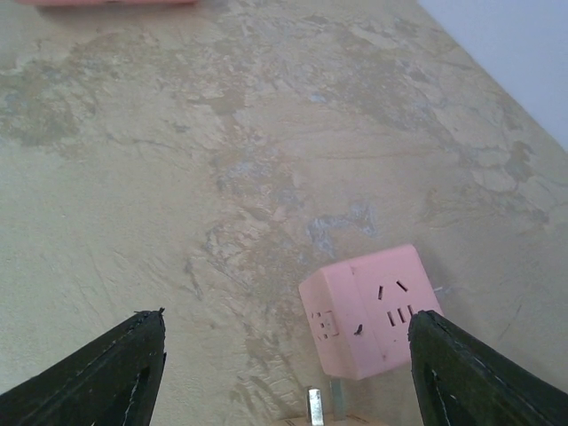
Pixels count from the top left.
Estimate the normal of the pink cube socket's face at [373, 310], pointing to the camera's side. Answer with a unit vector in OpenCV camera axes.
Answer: [0.18, -0.37, -0.91]
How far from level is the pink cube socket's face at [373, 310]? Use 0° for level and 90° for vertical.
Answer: 1 degree
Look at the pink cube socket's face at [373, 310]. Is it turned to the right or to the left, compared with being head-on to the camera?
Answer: right
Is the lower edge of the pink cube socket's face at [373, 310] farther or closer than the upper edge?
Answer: closer
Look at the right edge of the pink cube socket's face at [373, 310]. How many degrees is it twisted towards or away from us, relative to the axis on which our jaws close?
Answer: 11 degrees away
